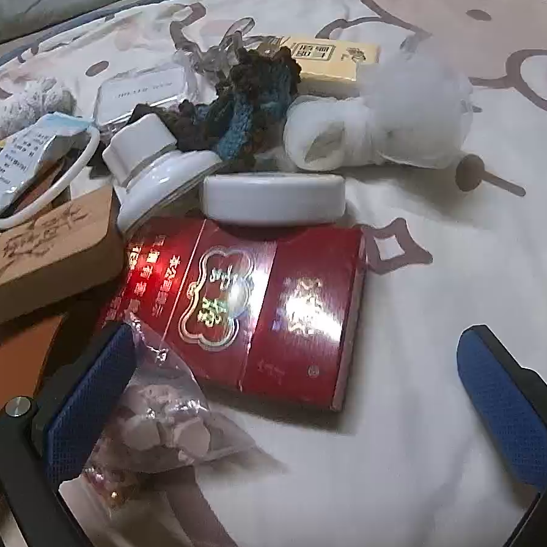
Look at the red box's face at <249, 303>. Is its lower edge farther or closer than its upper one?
Closer.
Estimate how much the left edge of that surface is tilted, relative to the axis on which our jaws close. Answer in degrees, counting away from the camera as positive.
9
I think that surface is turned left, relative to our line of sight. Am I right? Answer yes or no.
Yes.
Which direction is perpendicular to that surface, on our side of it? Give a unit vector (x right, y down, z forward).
x=-0.21, y=-0.52, z=-0.83
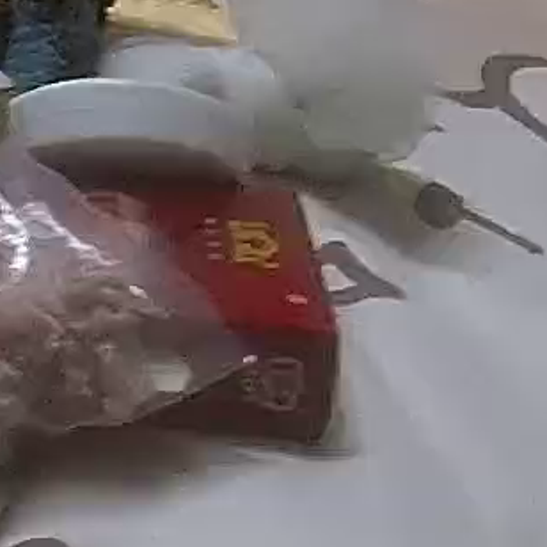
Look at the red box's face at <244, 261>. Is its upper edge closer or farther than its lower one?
Farther.
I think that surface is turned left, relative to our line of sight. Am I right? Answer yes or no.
No.
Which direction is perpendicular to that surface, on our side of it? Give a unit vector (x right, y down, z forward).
x=0.14, y=-0.86, z=-0.49
